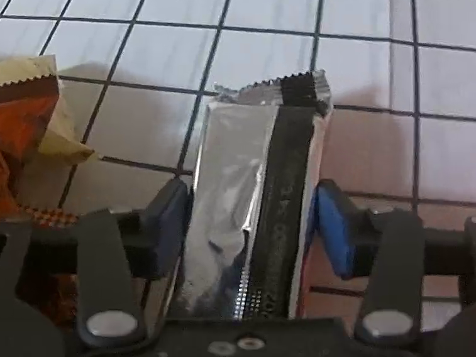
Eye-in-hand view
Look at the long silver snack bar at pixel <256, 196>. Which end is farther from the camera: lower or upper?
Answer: The upper end.
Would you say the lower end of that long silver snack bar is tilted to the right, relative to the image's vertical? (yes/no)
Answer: No.
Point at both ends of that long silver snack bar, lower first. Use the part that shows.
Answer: <230, 328> and <280, 62>
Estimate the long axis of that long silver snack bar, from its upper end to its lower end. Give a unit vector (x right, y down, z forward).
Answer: x=-0.19, y=0.94, z=-0.28
